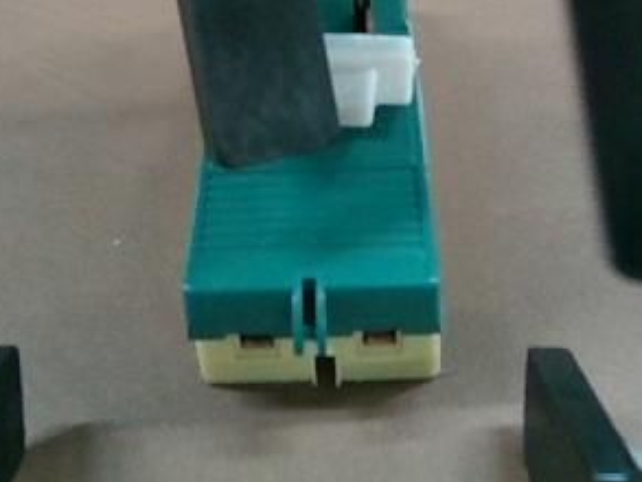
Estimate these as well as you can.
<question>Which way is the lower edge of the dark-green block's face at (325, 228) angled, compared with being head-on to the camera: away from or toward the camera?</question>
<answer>toward</answer>
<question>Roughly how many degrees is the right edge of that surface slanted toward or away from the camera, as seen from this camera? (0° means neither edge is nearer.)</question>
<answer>4° toward</answer>
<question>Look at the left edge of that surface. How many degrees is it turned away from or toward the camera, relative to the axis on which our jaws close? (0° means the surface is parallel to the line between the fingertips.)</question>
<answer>2° away</answer>
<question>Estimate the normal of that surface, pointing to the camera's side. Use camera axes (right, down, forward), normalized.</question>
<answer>x=-0.06, y=-0.61, z=-0.79</answer>
